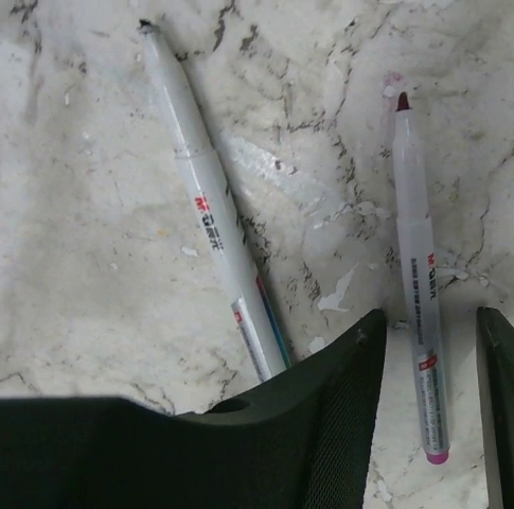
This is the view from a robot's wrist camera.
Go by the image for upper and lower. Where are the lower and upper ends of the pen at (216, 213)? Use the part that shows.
(275, 376) and (147, 20)

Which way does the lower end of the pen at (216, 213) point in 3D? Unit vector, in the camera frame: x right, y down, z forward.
[0.27, 0.89, 0.36]

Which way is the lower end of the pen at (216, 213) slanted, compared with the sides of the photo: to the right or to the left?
To the right.

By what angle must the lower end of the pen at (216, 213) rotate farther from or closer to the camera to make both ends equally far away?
Turn it 17° closer to the camera.

